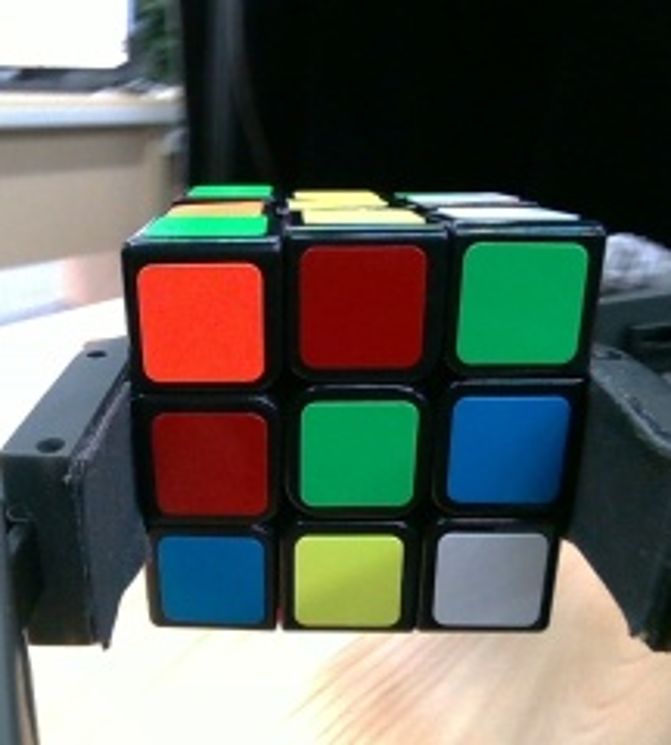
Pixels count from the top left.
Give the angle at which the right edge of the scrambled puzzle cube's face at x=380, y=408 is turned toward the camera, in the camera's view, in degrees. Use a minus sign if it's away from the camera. -6
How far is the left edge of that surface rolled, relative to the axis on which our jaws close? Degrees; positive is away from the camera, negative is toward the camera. 2
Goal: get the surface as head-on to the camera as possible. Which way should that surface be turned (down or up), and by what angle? turn it up by 20°
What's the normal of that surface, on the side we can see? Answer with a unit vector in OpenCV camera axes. x=0.04, y=0.29, z=-0.96
